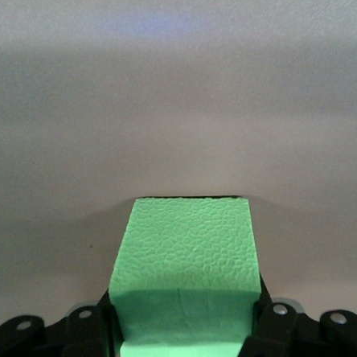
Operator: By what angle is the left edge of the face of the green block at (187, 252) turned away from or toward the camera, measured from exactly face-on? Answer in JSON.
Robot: {"direction": "away", "degrees": 1}
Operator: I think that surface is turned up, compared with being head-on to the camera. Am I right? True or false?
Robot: true
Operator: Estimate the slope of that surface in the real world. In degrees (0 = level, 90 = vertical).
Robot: 84°
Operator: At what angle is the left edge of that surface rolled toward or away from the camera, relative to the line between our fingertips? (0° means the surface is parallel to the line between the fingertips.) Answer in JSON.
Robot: {"direction": "toward", "degrees": 2}
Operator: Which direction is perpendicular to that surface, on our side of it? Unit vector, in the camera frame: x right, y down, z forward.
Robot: x=-0.03, y=-0.84, z=-0.55
